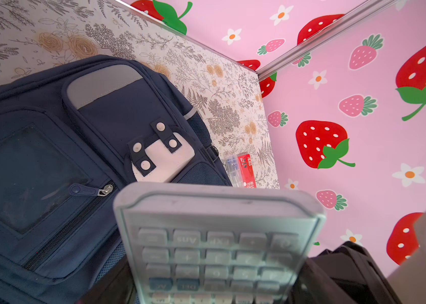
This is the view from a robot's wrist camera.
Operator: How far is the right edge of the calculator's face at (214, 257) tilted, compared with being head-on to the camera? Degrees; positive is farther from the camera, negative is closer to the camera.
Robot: 1
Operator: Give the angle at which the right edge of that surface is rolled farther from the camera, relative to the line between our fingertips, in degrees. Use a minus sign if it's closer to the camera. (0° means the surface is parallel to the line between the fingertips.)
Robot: 0
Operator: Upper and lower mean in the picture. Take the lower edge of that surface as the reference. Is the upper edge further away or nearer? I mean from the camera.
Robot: Nearer
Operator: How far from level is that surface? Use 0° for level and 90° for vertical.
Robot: 56°
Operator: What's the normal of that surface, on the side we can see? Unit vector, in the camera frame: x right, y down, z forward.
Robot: [0.00, 0.41, -0.91]
